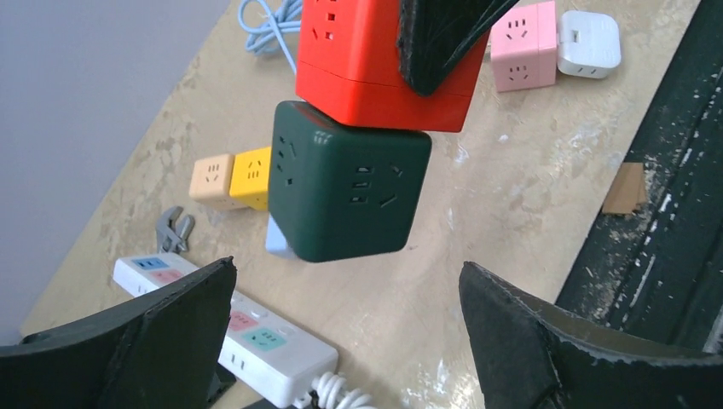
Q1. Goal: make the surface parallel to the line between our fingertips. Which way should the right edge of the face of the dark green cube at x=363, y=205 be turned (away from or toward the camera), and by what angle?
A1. Turn it 24 deg toward the camera

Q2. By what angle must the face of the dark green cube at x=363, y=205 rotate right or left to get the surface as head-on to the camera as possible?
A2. Turn it 27 deg left

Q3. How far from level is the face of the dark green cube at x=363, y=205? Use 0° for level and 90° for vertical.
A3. 67 deg

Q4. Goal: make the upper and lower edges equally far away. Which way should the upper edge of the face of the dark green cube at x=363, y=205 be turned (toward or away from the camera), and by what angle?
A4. Turn it 27 deg away from the camera

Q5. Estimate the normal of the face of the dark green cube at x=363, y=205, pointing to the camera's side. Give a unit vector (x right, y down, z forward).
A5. [0.41, 0.42, -0.81]

